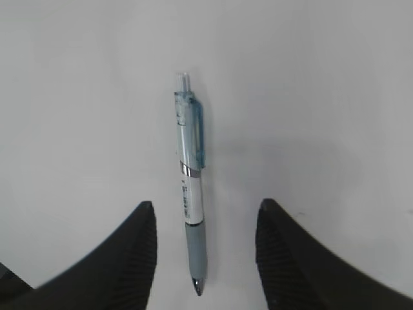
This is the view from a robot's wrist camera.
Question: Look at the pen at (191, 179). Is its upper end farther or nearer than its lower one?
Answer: nearer

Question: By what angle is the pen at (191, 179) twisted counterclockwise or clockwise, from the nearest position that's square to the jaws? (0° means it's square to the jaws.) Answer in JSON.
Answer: {"direction": "counterclockwise", "degrees": 3}

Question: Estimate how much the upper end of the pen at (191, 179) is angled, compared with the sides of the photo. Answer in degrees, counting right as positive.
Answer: -4

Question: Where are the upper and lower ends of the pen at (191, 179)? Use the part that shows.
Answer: (184, 73) and (199, 295)

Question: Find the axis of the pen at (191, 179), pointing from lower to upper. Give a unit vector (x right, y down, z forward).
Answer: [-0.05, -0.96, -0.26]

